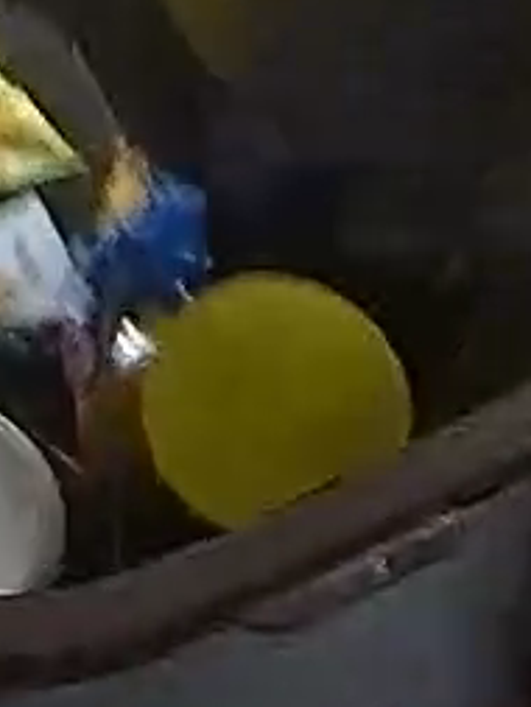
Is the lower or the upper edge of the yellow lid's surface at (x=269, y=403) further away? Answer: Upper.
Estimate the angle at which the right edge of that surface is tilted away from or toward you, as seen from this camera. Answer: 9 degrees toward.
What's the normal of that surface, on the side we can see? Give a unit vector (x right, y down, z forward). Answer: [-0.15, -0.24, -0.96]
